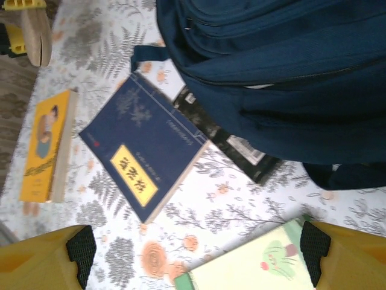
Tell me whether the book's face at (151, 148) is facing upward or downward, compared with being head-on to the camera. Up.
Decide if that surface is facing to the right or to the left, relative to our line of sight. Left.
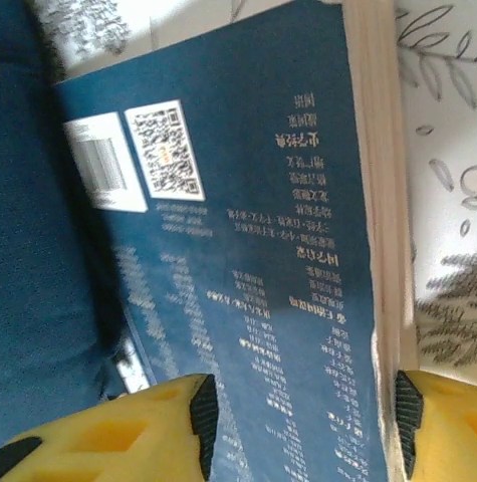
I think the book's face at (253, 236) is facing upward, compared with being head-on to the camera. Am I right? No.
